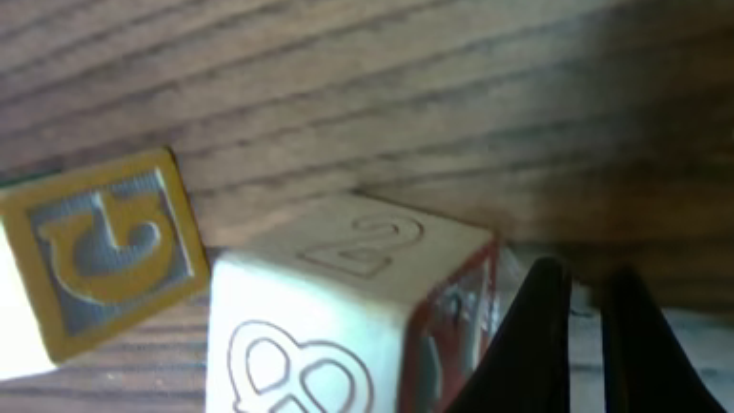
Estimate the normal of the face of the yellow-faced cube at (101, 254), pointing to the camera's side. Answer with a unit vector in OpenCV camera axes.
(0.75, -0.19, -0.63)
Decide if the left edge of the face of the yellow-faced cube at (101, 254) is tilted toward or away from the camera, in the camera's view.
Toward.
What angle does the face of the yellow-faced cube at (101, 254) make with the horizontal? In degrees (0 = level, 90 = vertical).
90°.
